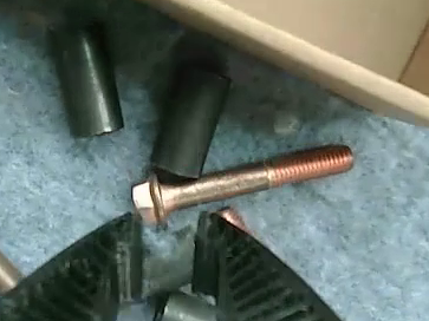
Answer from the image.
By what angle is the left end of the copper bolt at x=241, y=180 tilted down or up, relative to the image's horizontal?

Down by 14 degrees

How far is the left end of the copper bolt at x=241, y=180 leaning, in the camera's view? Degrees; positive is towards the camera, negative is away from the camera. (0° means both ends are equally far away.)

8

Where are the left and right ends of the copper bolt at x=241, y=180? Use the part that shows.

x=134, y=207 and x=351, y=153

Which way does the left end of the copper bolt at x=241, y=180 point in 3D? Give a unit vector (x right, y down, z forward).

x=-0.97, y=0.24, z=-0.10

